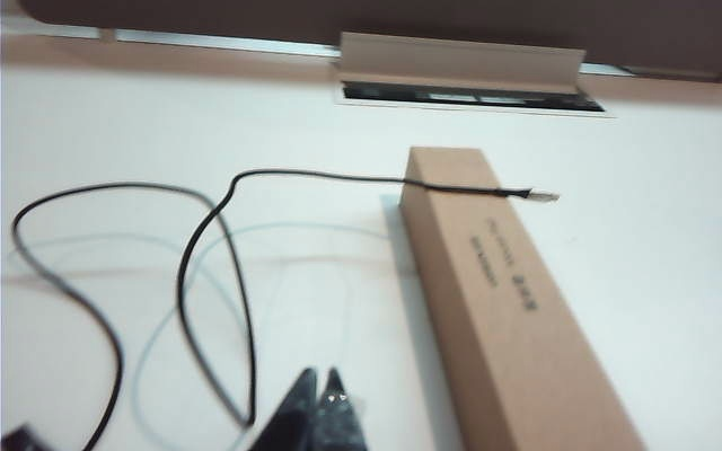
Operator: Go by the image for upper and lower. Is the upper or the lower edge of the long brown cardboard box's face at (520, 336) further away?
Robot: The upper edge
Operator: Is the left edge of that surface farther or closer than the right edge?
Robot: Closer
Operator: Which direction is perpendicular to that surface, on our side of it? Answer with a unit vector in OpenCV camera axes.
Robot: x=0.09, y=-0.76, z=-0.64
